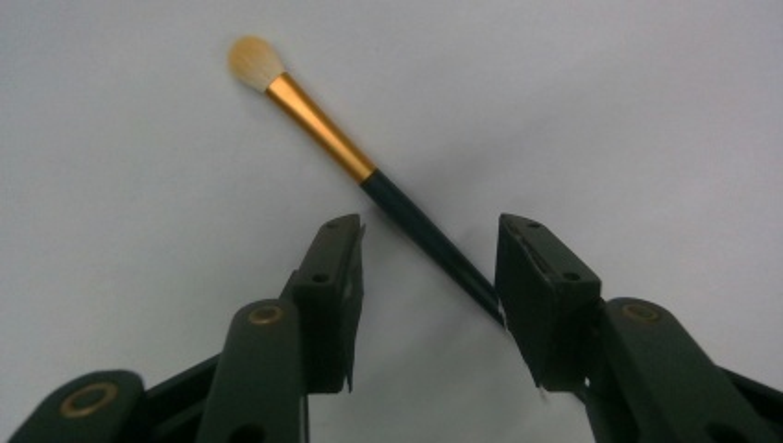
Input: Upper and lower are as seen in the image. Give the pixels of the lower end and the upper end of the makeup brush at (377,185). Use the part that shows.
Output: (508,317) and (236,42)
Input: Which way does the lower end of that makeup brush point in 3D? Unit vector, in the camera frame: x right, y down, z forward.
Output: x=0.70, y=0.69, z=0.20
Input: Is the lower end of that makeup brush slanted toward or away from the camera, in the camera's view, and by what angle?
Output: Away by 8 degrees
